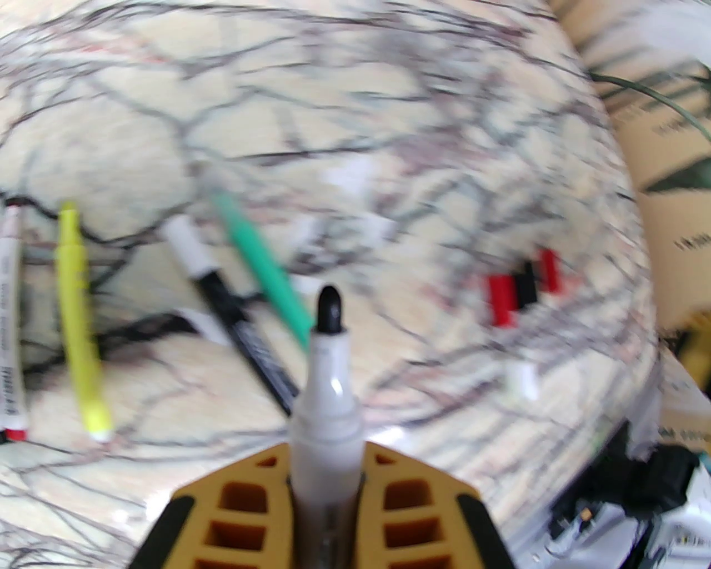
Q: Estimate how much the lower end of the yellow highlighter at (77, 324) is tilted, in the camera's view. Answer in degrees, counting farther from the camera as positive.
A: -3
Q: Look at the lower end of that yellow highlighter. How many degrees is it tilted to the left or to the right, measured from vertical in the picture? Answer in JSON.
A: {"direction": "right", "degrees": 8}
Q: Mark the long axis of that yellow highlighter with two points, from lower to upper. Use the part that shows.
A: (103, 442) and (69, 202)
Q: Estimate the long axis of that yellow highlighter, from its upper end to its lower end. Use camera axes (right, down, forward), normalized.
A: [0.18, 0.98, -0.04]
